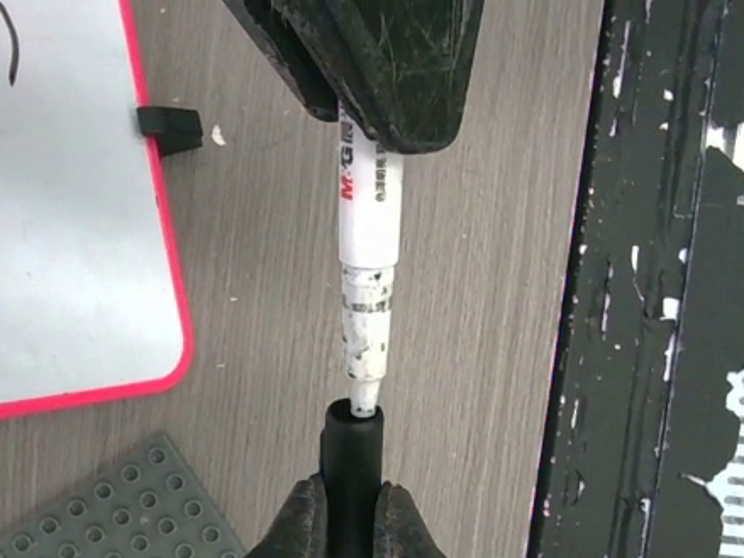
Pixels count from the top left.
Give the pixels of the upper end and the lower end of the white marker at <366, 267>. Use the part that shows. <368, 107> and <364, 416>
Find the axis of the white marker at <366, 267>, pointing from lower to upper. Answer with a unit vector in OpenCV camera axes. x=0.01, y=-0.94, z=-0.34
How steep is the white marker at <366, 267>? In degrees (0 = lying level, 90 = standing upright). 28°.
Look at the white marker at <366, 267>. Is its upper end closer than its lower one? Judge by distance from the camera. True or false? True.
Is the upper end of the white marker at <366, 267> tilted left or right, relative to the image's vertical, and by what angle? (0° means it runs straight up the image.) 1° right.
